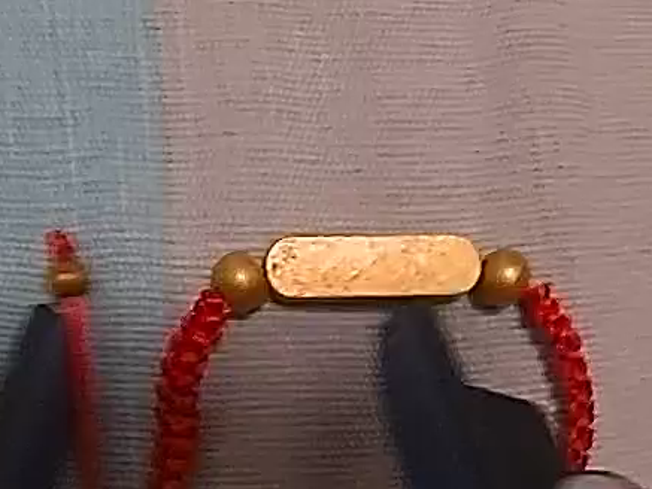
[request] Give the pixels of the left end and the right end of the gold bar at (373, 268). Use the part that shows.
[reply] (266, 272) and (479, 262)
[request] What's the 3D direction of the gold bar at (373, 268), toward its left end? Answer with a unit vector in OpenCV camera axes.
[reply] x=-0.99, y=0.03, z=-0.13
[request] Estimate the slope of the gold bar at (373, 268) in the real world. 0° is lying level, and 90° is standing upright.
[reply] 2°.
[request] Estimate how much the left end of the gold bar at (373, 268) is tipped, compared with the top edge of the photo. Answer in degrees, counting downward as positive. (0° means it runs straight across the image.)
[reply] 3
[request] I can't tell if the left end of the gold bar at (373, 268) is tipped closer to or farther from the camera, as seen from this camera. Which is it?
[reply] Closer to the camera.
